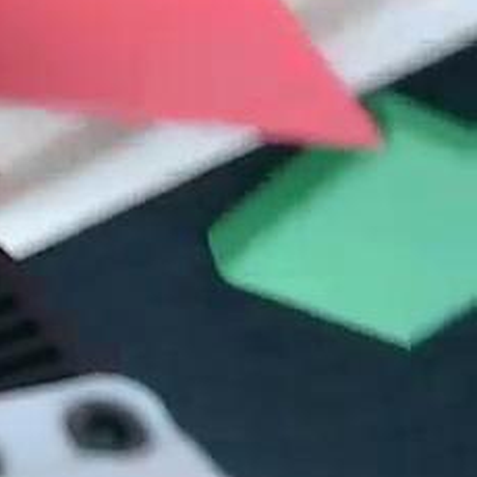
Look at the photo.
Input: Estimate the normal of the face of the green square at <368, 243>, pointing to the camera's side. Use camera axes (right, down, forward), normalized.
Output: [0.20, 0.77, -0.61]
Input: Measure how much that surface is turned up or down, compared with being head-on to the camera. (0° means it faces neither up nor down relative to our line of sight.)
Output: down by 52°
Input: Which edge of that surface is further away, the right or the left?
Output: right
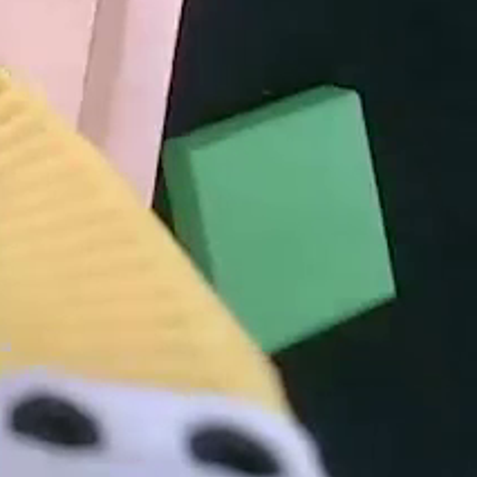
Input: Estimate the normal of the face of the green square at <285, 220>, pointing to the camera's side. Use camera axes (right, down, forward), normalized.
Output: [0.67, 0.19, -0.72]
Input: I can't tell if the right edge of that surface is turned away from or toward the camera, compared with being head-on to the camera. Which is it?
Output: away
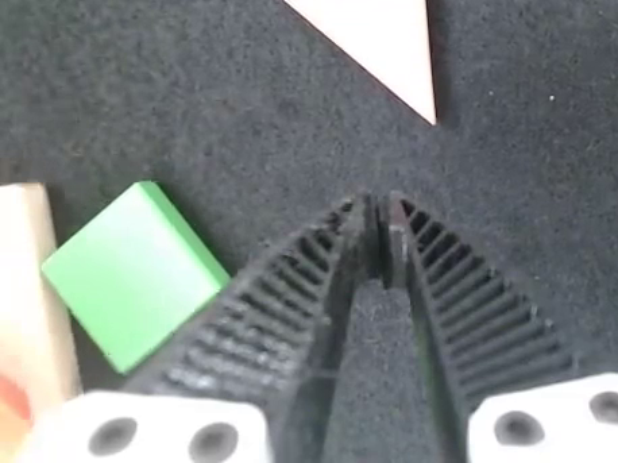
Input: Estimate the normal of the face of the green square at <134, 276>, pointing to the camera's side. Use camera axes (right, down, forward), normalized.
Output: [-0.28, 0.13, -0.95]
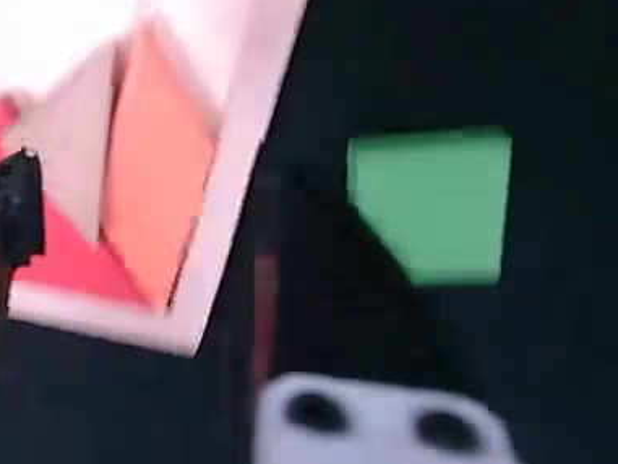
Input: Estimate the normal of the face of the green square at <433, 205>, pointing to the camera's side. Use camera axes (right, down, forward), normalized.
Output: [0.21, 0.50, -0.84]
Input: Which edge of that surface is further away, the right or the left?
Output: right
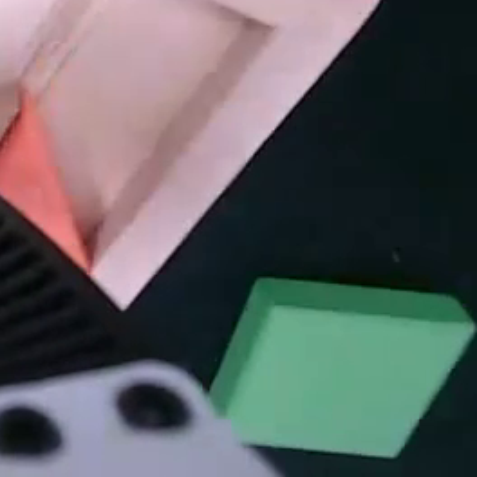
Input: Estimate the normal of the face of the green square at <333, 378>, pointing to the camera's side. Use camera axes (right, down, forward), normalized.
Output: [0.30, 0.63, -0.71]
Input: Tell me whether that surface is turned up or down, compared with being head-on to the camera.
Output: down
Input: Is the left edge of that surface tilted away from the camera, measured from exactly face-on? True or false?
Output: false
